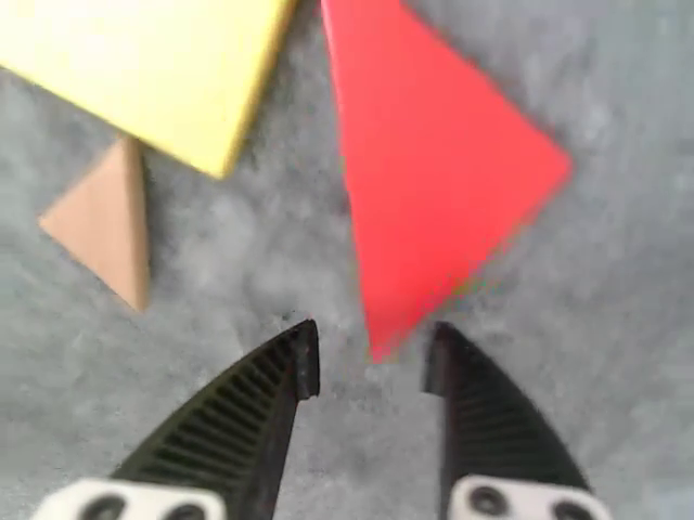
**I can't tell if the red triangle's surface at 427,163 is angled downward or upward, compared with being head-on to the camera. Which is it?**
downward

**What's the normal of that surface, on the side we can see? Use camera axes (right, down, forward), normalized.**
x=-0.15, y=0.44, z=-0.88

